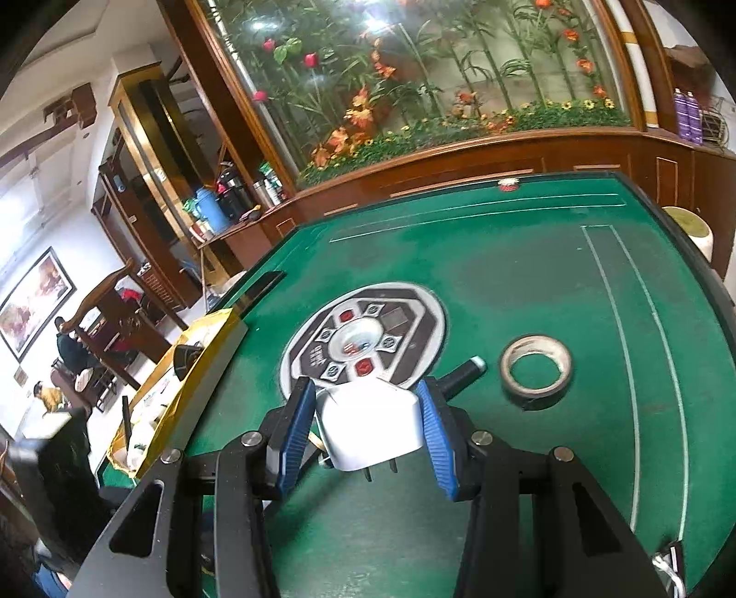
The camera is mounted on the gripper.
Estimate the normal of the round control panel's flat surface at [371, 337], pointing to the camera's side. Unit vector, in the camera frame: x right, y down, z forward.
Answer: (-0.39, -0.75, -0.53)
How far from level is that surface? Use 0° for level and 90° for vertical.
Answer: 1°
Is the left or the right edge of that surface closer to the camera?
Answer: right
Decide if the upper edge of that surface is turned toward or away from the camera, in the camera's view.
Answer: away
